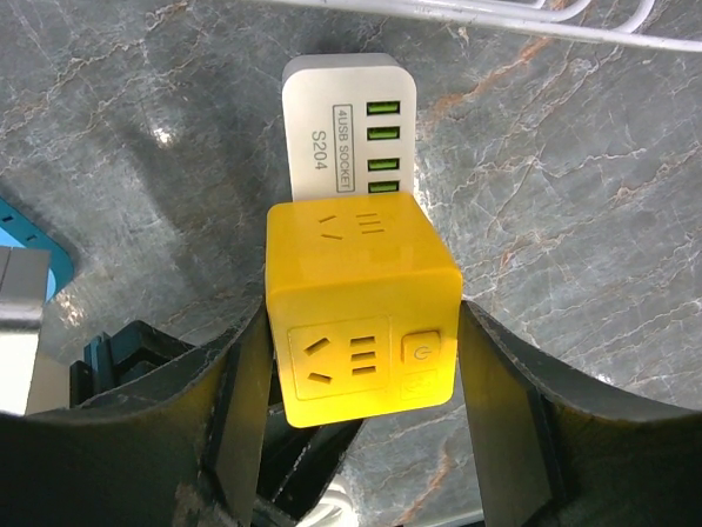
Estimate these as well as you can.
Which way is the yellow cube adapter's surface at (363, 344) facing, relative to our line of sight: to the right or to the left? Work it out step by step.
Normal (right, down, forward): (0.13, 0.39, -0.91)
Result: right
